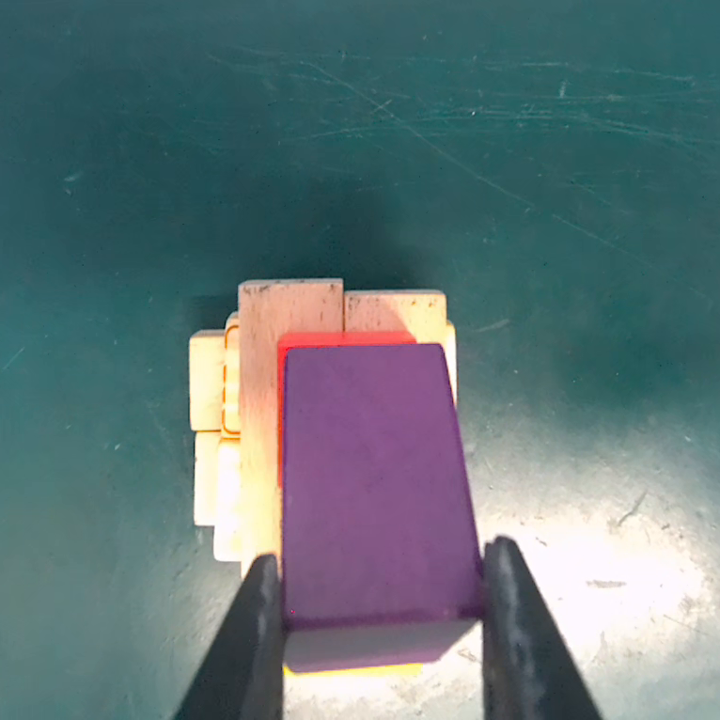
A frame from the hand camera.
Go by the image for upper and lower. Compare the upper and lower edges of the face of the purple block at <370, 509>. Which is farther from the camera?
upper
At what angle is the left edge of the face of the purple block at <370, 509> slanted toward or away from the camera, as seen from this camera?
toward by 4 degrees
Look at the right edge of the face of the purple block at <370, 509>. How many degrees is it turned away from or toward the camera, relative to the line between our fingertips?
away by 3 degrees
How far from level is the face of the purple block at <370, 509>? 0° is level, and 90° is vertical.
40 degrees
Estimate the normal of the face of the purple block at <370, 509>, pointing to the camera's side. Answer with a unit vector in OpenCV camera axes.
(0.05, -0.46, -0.89)
